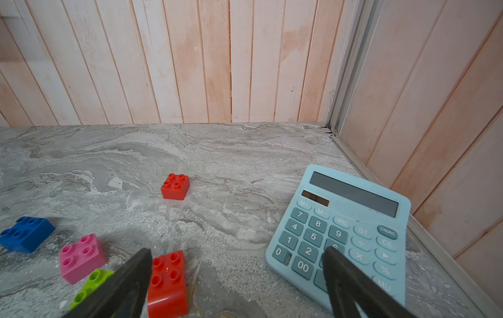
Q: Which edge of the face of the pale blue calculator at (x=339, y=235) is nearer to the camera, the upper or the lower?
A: lower
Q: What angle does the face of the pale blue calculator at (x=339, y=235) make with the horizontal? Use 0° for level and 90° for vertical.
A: 11°
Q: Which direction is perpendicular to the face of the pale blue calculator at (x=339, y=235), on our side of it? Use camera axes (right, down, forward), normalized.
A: (-0.10, -0.72, -0.69)
